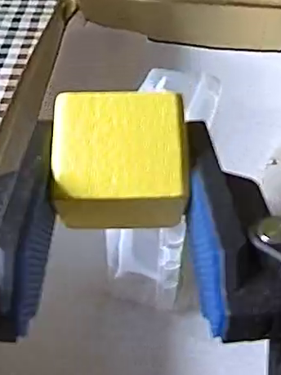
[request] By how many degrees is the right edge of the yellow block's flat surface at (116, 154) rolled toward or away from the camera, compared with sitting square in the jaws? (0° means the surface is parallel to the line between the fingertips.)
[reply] 3 deg toward.
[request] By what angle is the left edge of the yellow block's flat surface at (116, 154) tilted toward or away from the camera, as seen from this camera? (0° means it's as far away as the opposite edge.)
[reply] 3 deg away.
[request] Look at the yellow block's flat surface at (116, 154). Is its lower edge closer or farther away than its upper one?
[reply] Closer.
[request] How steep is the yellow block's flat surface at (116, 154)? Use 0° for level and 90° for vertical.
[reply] 24 deg.
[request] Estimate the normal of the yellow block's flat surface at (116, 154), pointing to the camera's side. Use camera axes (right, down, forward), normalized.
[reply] x=0.00, y=-0.29, z=-0.96
